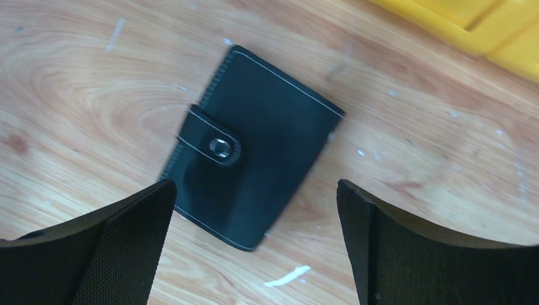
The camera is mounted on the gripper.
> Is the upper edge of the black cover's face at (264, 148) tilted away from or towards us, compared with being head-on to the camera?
Towards
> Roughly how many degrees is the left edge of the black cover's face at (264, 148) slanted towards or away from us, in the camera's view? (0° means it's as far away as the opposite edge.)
4 degrees away
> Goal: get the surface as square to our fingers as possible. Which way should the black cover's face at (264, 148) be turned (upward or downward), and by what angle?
Turn it 38 degrees down
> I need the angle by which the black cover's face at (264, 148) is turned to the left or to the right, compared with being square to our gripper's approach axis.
4 degrees left
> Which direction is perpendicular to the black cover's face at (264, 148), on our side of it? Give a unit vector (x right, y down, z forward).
(-0.05, 0.20, -0.98)
